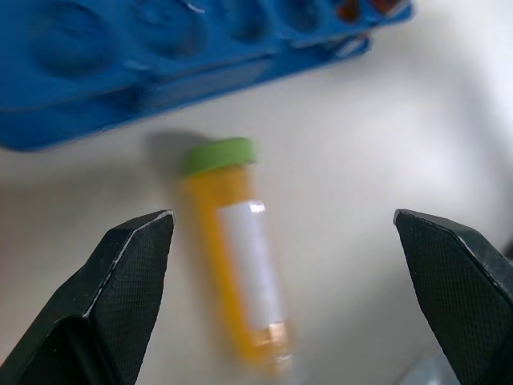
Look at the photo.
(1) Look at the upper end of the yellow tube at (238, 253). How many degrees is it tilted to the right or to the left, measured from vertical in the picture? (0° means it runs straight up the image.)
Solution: 13 degrees left.
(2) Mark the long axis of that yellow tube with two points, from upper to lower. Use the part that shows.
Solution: (212, 142) and (268, 377)
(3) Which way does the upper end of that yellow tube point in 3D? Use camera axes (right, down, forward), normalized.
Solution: (-0.23, -0.97, -0.01)
